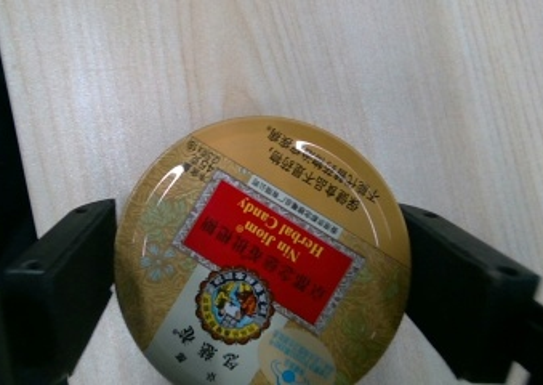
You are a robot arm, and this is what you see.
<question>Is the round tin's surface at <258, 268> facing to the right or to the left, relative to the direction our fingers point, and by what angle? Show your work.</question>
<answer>Normal (right, down, forward): x=0.14, y=-0.04, z=-0.99
Fingers: x=-0.16, y=-0.31, z=0.94
Result: to the left by 2°</answer>
